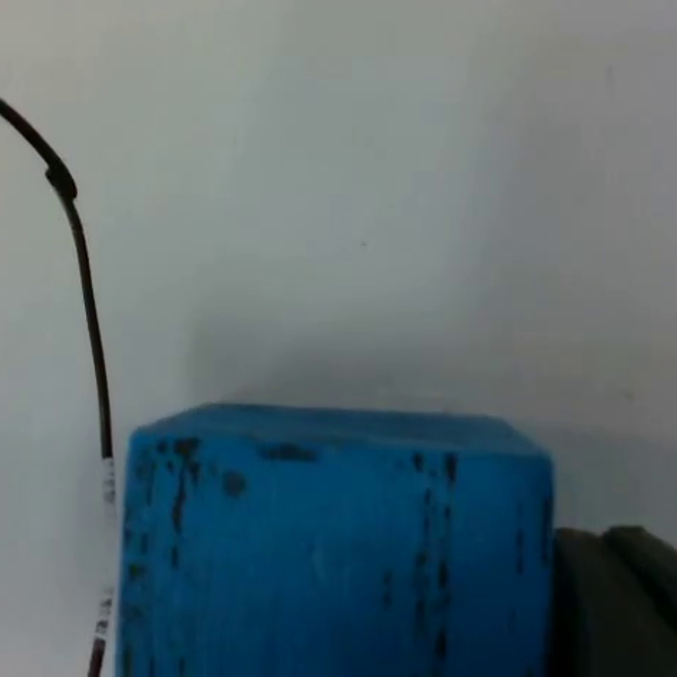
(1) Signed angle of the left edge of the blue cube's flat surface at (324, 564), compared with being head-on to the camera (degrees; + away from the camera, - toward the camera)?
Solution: 4
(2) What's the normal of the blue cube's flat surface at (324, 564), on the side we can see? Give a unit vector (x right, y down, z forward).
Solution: (-0.06, -0.11, -0.99)
